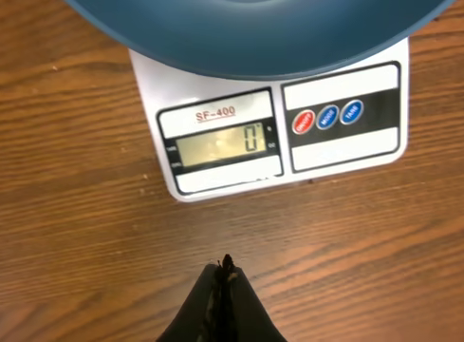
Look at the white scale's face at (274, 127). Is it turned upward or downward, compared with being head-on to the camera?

downward

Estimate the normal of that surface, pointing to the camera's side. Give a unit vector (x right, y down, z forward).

(0.05, 0.37, -0.93)

